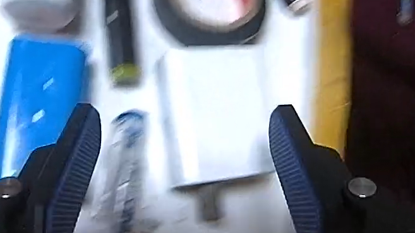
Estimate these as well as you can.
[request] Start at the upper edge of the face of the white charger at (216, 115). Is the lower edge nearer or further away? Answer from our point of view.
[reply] Nearer
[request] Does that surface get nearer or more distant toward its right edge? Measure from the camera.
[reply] More distant
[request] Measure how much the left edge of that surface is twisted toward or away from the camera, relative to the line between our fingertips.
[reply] Toward by 13°
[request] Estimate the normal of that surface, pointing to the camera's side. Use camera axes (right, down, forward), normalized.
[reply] (0.30, -0.23, -0.93)
